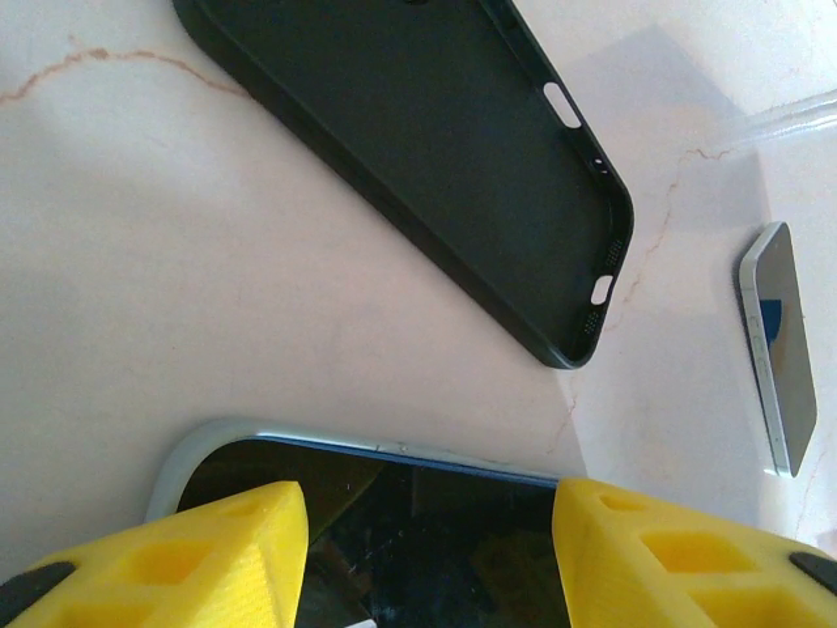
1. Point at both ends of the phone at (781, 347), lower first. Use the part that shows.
(800, 477) and (763, 224)
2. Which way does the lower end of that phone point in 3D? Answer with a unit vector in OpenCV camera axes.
(0.32, 0.91, 0.26)
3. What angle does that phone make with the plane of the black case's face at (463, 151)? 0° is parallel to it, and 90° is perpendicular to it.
1°
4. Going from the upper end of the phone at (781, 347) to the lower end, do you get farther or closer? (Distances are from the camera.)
Farther
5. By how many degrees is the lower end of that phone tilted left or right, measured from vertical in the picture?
Right by 8°
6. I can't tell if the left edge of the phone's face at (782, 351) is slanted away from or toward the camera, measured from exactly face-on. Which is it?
Toward
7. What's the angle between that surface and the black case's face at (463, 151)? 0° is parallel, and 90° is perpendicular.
2°
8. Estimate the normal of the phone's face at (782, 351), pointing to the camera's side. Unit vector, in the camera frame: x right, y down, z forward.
(0.64, 0.00, -0.77)
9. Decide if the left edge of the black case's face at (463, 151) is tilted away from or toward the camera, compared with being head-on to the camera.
Toward
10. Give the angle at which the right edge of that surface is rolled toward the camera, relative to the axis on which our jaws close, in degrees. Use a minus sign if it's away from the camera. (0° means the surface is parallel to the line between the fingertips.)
-41
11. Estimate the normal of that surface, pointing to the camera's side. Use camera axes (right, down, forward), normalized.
(0.65, -0.03, -0.76)
